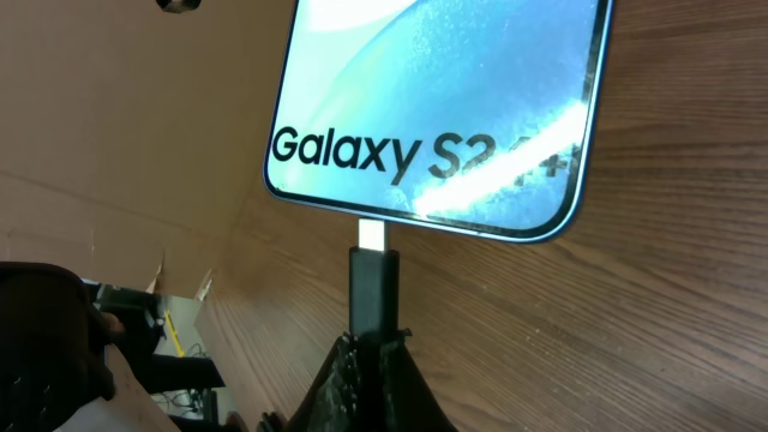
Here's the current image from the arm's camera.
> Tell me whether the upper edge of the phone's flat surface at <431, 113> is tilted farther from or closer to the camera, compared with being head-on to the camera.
Farther from the camera
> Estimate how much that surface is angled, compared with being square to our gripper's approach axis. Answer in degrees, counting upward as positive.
31
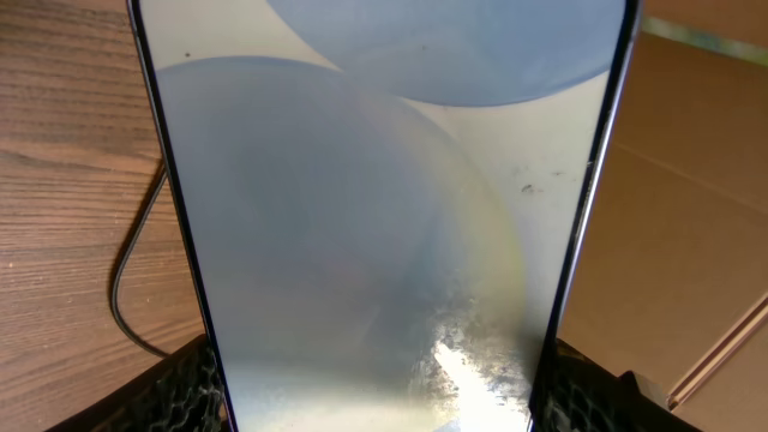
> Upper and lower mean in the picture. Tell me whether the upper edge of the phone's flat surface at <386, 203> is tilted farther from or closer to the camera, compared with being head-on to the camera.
Closer to the camera
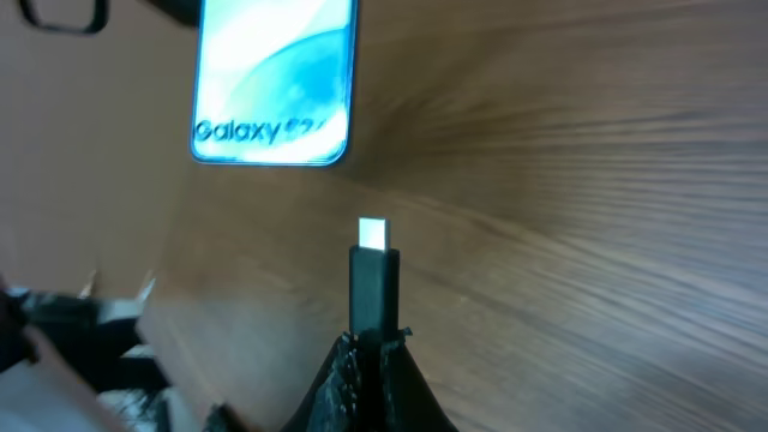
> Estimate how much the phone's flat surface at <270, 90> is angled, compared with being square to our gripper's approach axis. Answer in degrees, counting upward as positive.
27
